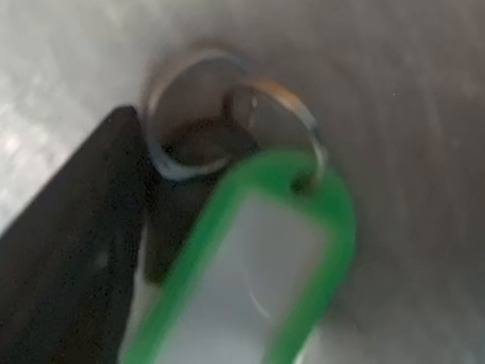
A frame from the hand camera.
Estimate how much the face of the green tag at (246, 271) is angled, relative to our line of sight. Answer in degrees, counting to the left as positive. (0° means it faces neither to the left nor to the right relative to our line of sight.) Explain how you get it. Normal (right, down, forward): x=-0.01, y=0.40, z=-0.92
Result: 0
